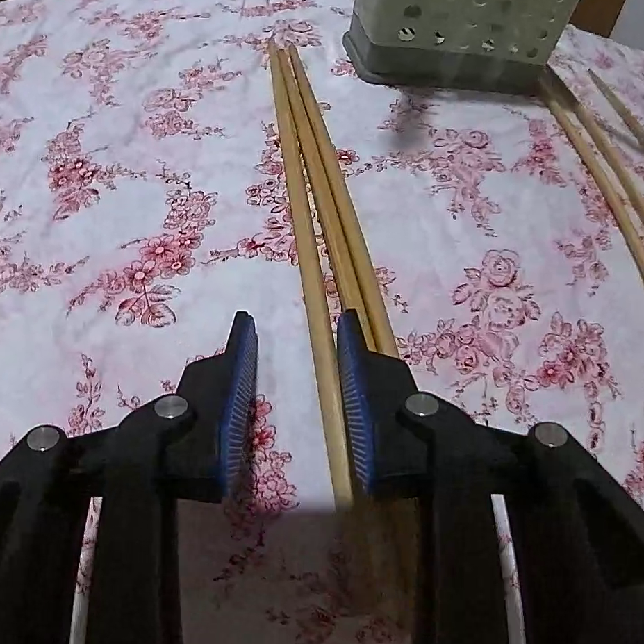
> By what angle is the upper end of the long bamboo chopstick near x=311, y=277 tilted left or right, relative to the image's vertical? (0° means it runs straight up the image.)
left by 9 degrees
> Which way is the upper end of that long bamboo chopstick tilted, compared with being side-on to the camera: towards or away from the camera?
away
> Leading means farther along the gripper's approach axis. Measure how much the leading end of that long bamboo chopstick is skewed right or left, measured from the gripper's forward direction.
left by 8 degrees
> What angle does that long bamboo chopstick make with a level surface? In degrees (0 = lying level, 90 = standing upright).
0 degrees
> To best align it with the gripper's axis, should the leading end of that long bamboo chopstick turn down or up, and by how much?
turn it down by 37 degrees
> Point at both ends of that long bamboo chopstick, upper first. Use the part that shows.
x=273, y=43 and x=348, y=510
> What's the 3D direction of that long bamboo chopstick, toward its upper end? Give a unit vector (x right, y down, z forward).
x=-0.15, y=-0.91, z=0.40
